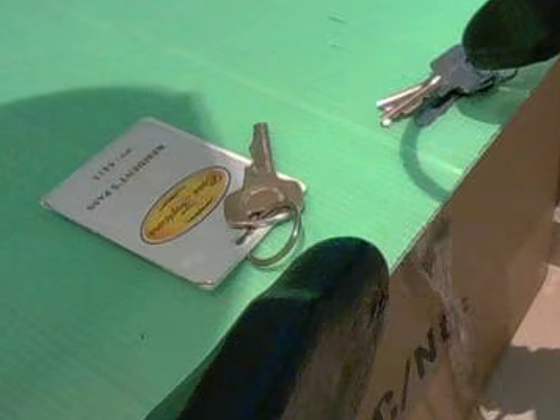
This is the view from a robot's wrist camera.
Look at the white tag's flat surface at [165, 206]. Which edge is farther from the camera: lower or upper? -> upper
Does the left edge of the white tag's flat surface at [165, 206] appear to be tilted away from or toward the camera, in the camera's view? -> away
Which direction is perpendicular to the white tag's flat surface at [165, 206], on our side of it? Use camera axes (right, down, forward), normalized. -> (-0.23, -0.59, -0.77)
